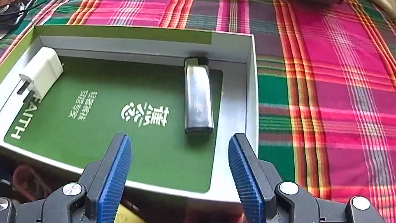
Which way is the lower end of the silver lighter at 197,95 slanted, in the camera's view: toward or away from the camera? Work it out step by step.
Ends: lower 199,133; upper 196,57
Axis, upper to lower (right, down, forward): x=0.03, y=0.83, z=-0.56
Result: toward the camera
